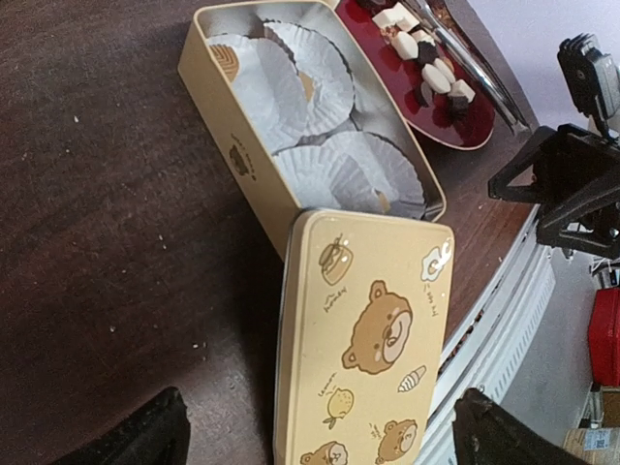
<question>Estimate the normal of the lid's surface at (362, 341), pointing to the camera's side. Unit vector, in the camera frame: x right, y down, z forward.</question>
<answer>x=0.46, y=0.04, z=-0.89</answer>
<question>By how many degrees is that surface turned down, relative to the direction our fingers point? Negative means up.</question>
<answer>-20</answer>
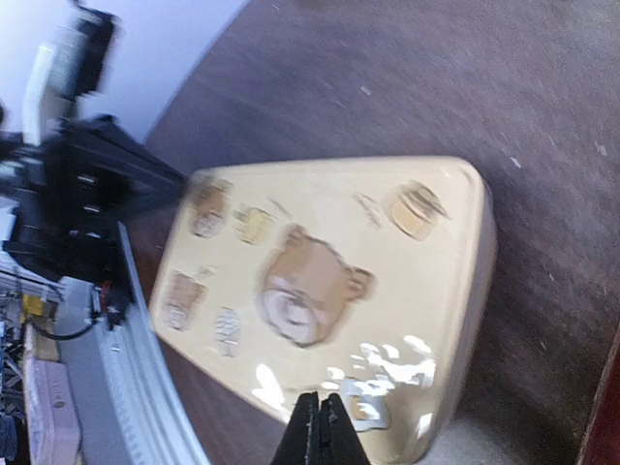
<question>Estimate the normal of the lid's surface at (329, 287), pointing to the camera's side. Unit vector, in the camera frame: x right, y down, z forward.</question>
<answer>x=-0.59, y=-0.29, z=-0.75</answer>
